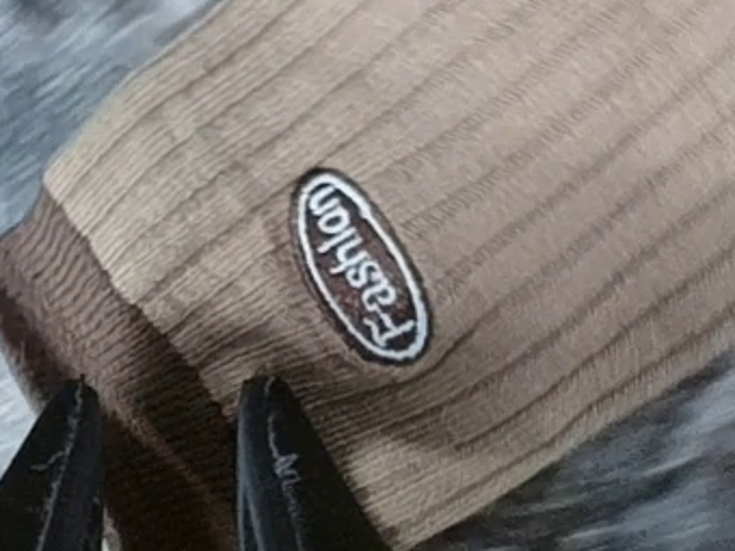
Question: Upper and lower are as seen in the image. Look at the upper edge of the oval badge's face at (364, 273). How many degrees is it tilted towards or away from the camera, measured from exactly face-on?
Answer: Towards by 9°

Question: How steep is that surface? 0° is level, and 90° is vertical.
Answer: 2°

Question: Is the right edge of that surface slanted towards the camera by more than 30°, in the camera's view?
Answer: No

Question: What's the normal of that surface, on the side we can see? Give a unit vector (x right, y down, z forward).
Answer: [-0.26, 0.16, -0.95]

